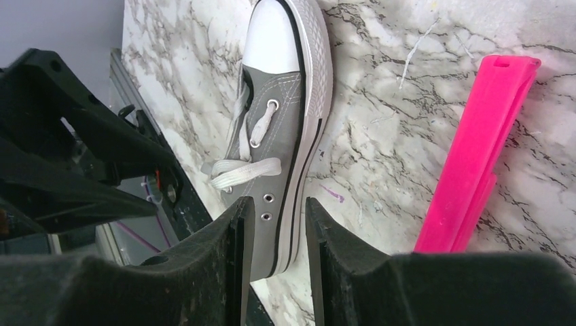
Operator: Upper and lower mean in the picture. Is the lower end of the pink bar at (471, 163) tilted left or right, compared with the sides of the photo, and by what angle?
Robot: 20 degrees left
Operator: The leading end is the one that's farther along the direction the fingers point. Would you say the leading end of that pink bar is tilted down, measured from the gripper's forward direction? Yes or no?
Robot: no
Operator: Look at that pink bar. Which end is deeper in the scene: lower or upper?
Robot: lower
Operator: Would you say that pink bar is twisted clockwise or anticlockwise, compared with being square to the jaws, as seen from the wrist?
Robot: clockwise
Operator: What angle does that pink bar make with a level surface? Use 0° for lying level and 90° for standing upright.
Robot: 1 degree
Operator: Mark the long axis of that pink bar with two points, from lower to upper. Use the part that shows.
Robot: (435, 260) and (510, 54)
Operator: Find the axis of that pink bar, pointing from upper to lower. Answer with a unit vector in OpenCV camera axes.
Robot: x=-0.13, y=0.93, z=0.34
